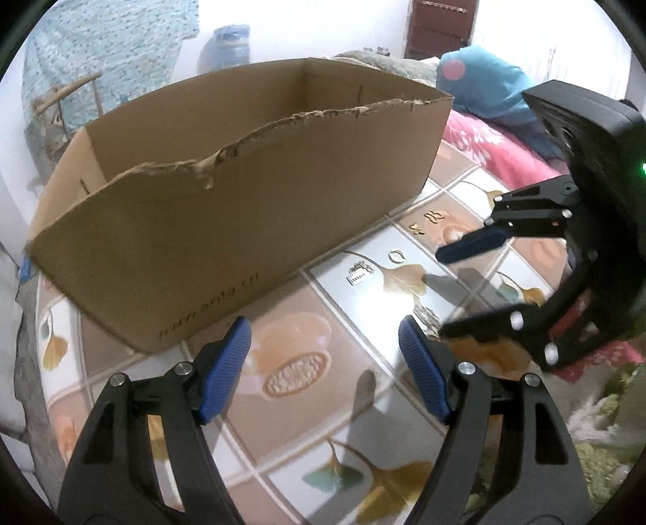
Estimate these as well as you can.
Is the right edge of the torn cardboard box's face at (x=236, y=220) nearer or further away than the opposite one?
Further away.
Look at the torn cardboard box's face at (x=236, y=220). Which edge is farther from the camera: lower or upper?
Lower.
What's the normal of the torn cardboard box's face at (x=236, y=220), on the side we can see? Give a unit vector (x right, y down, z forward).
(0.65, 0.65, -0.39)
